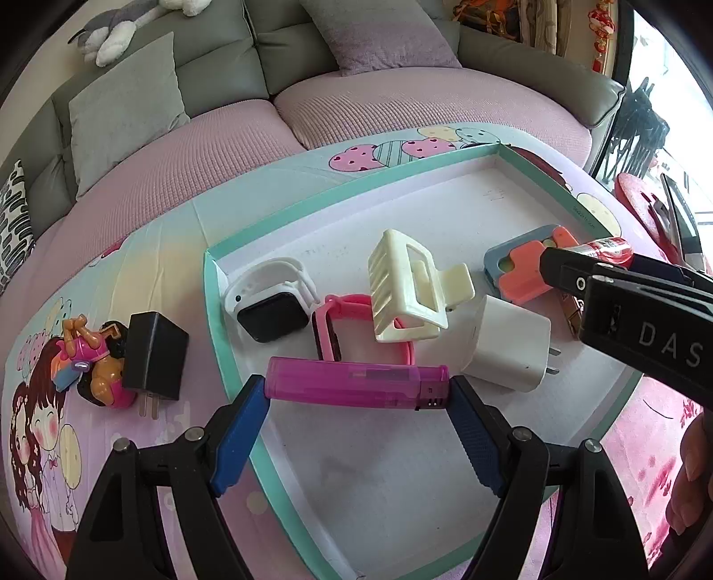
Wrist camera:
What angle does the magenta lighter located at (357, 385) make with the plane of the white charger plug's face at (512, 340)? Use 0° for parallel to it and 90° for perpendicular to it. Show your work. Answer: Ends: right (449, 391); left (265, 374)
Axis, left to right (right, down, forward): [1.00, 0.08, -0.05]
Other normal: [-0.08, -0.54, -0.84]
Result: 5 deg
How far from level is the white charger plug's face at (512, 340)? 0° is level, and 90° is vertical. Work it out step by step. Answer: Normal (right, down, forward): [-0.08, -0.54, -0.84]
Up: [-0.09, -0.55, -0.83]
Result: 1 deg
